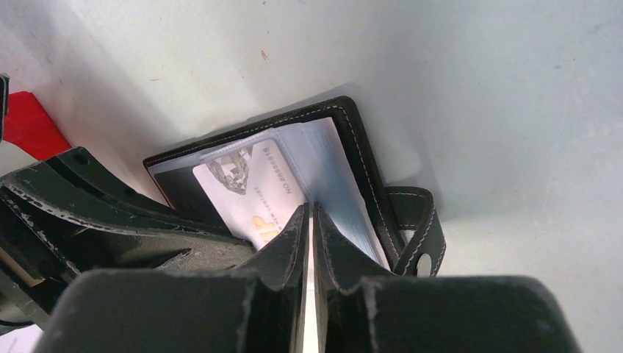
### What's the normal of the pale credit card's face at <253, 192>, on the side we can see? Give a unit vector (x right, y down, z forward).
[-0.40, 0.46, -0.79]

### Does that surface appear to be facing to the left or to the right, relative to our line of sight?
to the left

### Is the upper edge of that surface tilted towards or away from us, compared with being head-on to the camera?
towards us

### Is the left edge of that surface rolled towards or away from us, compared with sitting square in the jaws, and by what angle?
24° away from us

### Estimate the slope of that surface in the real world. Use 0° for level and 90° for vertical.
6°

